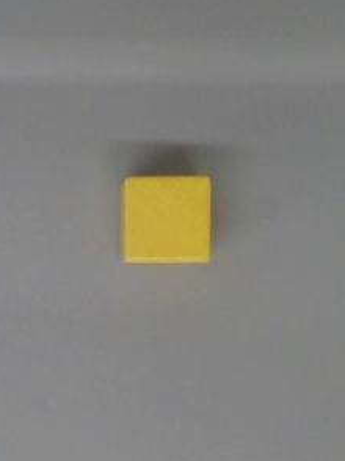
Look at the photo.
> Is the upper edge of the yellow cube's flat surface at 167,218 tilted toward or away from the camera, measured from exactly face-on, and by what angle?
3 degrees away
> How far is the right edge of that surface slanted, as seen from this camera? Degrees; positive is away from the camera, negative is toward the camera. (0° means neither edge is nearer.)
7
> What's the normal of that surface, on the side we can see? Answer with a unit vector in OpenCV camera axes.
[0.13, -0.04, -0.99]
